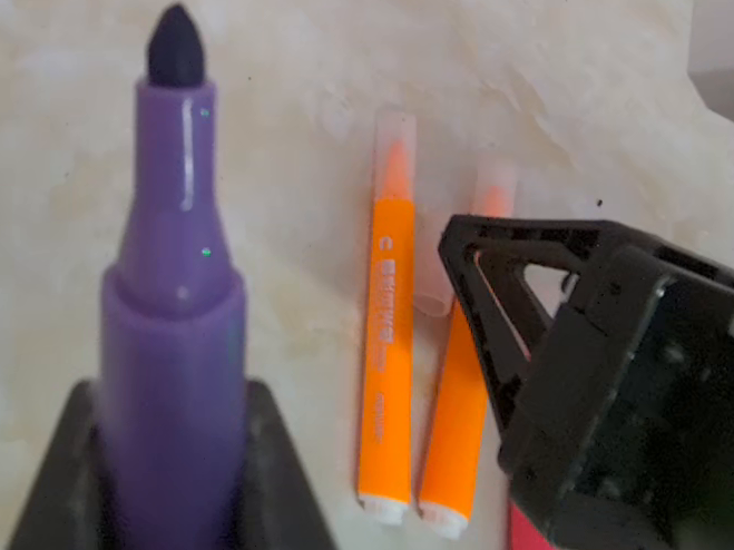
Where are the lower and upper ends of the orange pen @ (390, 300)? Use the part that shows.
(381, 522) and (397, 110)
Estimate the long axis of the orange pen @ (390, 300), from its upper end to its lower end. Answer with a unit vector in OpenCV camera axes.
[-0.10, 0.94, -0.33]
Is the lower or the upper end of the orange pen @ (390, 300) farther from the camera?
the upper end
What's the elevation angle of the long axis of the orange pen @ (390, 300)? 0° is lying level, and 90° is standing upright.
1°
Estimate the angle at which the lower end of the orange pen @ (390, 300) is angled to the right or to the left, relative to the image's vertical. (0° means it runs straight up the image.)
to the left by 2°
